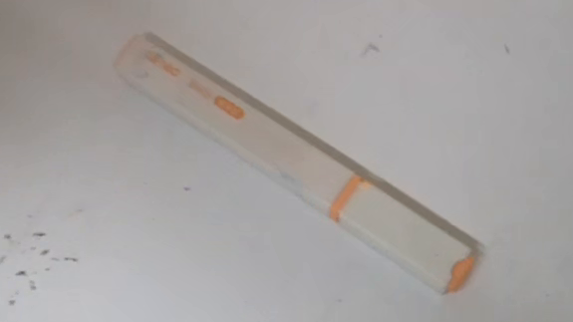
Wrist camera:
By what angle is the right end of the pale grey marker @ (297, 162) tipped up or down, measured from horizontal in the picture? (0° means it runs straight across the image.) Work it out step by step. Ends: right (470, 279); left (123, 43)
Result: 34 degrees down
